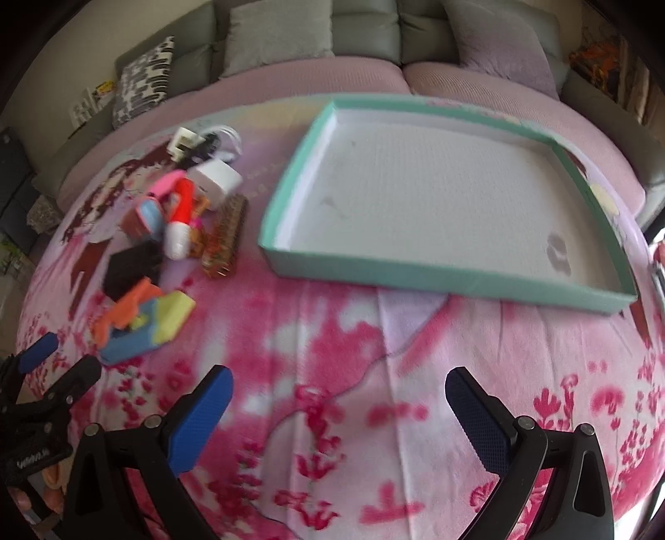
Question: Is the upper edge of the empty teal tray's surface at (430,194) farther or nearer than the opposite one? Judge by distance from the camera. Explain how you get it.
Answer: Normal (right, down, forward): (-0.12, -0.53, -0.84)
Result: Farther.

